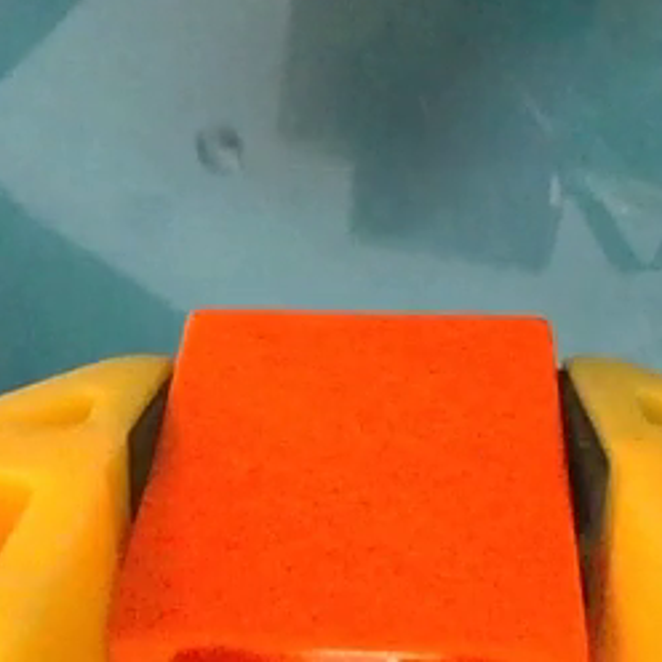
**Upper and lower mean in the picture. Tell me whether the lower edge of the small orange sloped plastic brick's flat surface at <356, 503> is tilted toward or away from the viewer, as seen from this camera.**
Toward.

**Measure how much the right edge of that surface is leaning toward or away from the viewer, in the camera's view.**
Toward by 1°.

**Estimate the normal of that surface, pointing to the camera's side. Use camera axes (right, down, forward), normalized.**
[-0.03, -0.63, -0.77]

